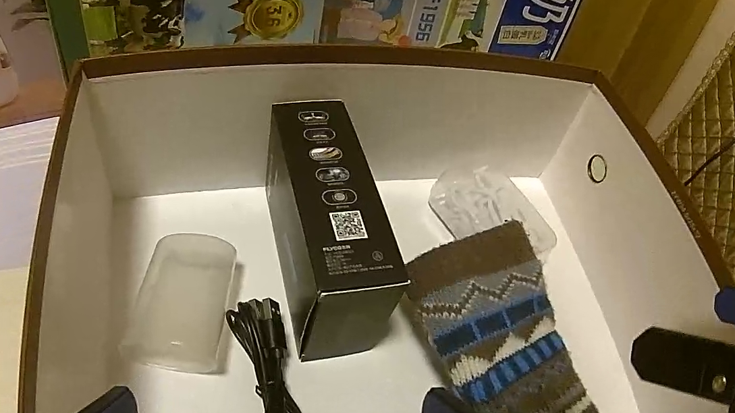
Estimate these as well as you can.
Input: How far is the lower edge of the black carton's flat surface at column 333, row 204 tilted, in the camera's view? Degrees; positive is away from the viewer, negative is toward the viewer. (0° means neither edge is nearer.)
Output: -40
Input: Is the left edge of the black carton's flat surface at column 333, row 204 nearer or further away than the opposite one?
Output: Nearer
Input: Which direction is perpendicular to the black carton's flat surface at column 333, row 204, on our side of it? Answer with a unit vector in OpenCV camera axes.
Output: (0.23, -0.62, -0.75)
